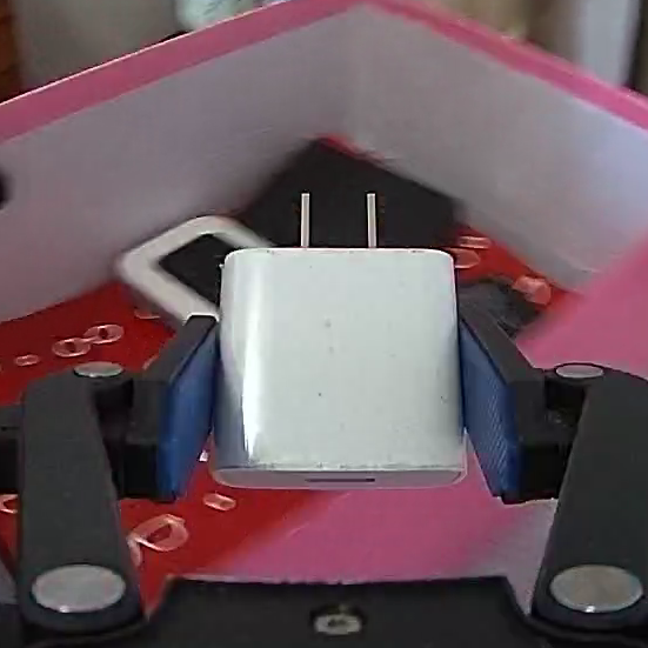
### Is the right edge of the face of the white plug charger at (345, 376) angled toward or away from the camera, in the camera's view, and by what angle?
3° away from the camera.

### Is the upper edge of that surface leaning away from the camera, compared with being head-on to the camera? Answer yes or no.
Yes.

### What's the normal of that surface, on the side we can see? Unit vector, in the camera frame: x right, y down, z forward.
[0.03, -0.35, -0.94]

